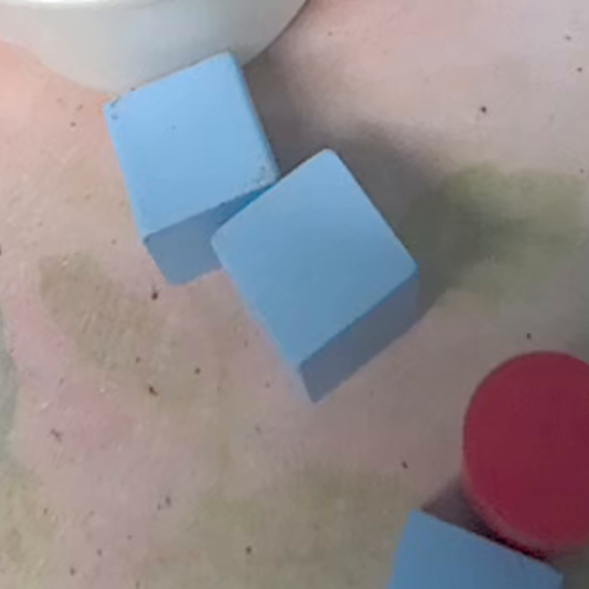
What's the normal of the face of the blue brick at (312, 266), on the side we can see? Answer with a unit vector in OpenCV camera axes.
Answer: (-0.09, -0.27, -0.96)
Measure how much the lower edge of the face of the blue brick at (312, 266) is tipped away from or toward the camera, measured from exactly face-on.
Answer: Toward the camera by 17°.
